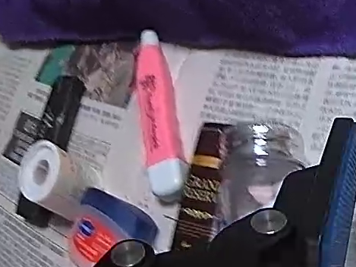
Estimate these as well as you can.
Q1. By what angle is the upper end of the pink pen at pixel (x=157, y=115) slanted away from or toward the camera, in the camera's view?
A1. Away from the camera by 35°

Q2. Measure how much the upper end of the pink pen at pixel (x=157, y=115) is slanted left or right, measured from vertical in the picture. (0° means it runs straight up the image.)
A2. Left by 7°

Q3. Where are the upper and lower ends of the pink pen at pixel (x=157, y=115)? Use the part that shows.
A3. (x=149, y=30) and (x=171, y=199)

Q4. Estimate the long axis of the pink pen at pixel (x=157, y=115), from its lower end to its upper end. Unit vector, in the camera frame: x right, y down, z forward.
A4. [-0.13, -0.84, 0.52]

